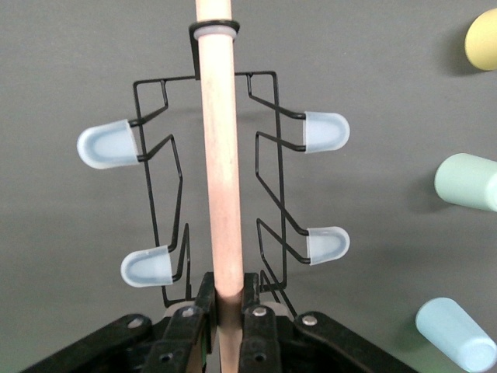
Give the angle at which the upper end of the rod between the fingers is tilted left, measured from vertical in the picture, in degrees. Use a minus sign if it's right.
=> 3
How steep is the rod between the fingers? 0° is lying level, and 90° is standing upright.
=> 0°.
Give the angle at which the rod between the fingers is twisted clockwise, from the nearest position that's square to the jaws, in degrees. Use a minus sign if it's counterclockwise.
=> -1
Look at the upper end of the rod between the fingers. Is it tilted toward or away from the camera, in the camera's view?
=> Toward.
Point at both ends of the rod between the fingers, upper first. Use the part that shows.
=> (215, 34) and (233, 372)
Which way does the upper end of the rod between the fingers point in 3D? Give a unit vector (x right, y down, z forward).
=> x=-0.03, y=-0.98, z=-0.20
